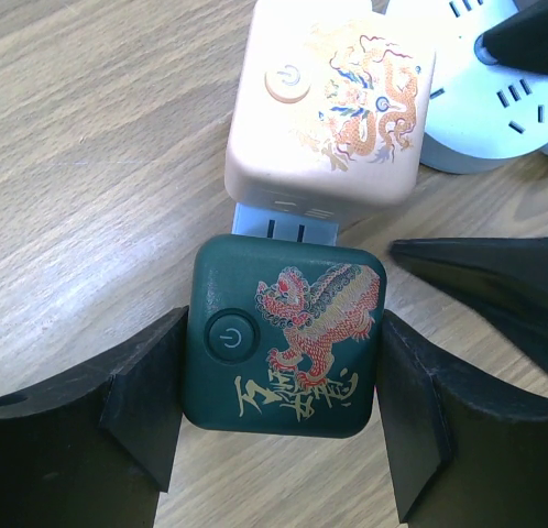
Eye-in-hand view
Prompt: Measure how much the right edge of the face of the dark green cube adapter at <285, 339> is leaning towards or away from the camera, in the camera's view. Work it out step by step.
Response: Normal (right, down, forward): x=0.03, y=-0.03, z=-1.00
Result: 3° away

